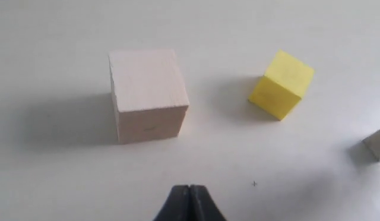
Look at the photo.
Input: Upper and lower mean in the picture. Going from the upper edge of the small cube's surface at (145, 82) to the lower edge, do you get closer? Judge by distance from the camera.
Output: yes
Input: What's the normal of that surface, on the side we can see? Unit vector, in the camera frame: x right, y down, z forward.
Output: [0.21, -0.55, -0.81]
